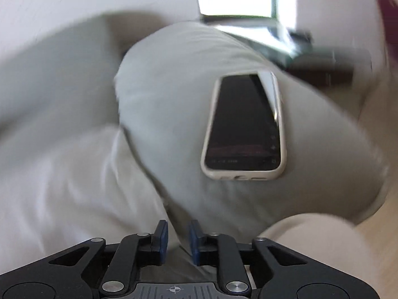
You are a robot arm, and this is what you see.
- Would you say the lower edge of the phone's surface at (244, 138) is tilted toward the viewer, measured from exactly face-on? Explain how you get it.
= Normal (right, down, forward): [-0.34, -0.56, -0.75]
Result: yes
